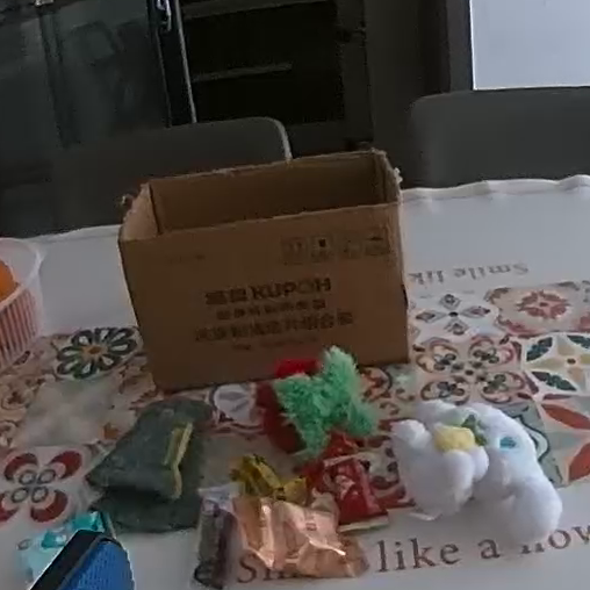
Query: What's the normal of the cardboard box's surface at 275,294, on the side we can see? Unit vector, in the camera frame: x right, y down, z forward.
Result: [-0.04, 0.50, -0.86]
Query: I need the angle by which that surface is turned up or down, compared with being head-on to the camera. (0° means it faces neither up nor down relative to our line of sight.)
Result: Down by 30 deg
